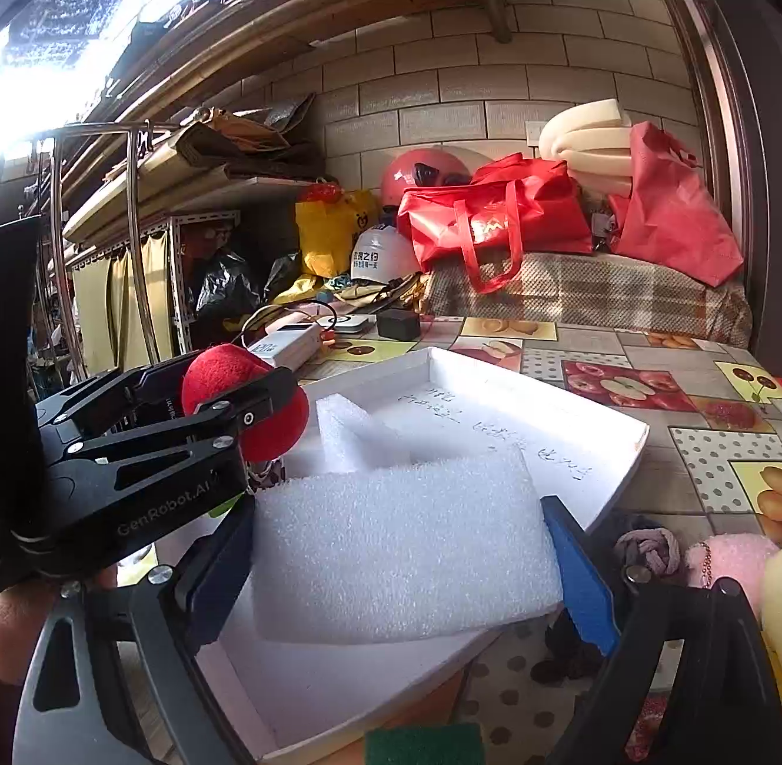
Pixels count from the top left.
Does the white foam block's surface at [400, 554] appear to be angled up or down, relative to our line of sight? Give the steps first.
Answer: Normal (right, down, forward): (-0.09, -0.61, -0.79)
Result: up
